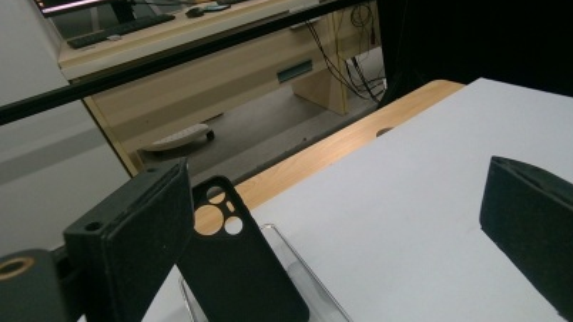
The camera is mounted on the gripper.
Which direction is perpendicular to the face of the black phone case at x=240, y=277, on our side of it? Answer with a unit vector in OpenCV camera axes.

(0.18, -0.26, -0.95)

